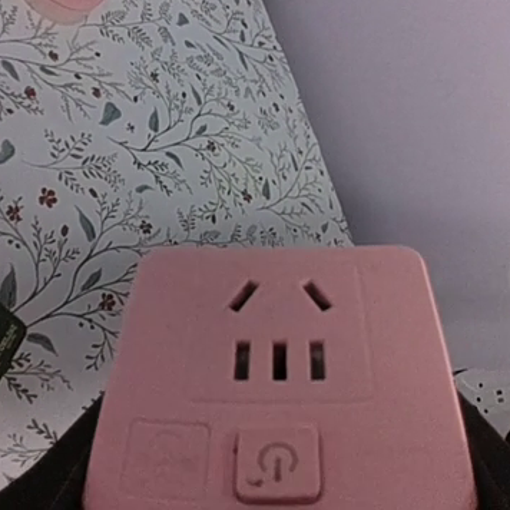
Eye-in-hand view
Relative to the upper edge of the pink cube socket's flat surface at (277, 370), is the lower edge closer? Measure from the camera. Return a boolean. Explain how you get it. Normal (right, down, forward): [-0.01, -0.68, -0.73]
Result: true
